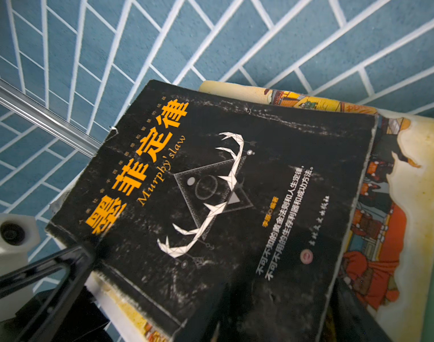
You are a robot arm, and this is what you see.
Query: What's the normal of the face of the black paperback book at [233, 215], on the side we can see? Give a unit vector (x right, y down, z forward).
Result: [-0.50, -0.52, -0.69]
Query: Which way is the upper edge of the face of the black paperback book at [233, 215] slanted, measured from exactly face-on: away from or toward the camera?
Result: away
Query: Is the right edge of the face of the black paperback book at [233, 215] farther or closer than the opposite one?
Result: closer
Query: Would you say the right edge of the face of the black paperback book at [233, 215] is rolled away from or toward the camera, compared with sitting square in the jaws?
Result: toward
